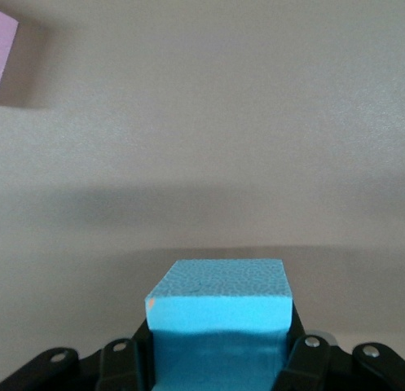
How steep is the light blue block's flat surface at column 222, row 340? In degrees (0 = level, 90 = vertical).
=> 3°
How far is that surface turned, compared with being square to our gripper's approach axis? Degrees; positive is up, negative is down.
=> -2
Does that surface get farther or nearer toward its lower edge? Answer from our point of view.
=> Farther
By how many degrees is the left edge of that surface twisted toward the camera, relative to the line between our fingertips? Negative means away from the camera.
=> -2
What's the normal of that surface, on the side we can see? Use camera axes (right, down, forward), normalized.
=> (-0.15, 0.14, -0.98)
